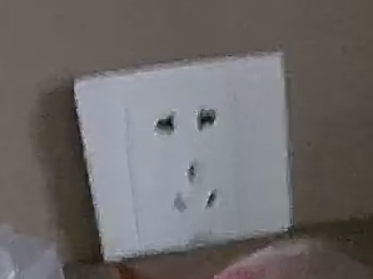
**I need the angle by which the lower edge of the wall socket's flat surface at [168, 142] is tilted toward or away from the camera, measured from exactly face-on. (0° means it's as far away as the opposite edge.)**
away from the camera by 15 degrees

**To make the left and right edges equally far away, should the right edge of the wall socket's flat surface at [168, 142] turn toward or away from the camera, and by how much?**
turn it toward the camera by 8 degrees

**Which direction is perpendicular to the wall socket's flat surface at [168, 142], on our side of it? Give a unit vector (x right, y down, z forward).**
x=0.16, y=0.25, z=-0.95

